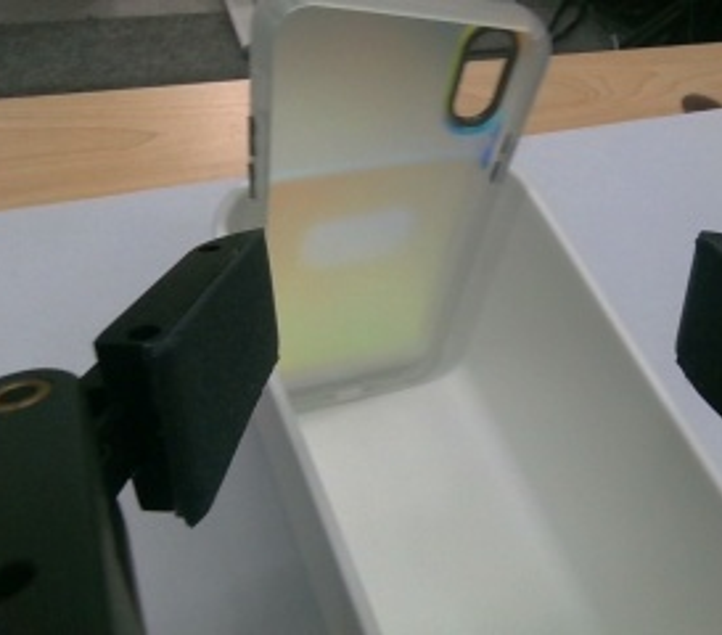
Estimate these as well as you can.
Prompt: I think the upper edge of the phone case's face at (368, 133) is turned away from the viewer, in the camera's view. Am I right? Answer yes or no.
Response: no

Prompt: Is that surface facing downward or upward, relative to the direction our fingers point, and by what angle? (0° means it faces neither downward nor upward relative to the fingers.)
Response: downward by 39°

